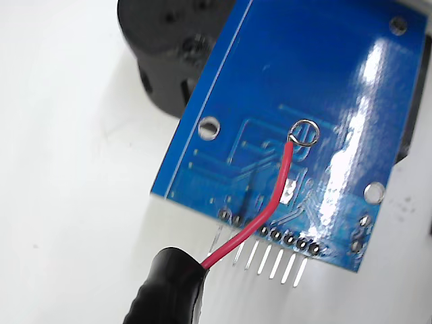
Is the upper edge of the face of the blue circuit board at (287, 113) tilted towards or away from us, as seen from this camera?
Away from us.
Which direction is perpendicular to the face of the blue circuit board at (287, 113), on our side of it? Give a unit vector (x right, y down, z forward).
x=0.01, y=-0.24, z=-0.97
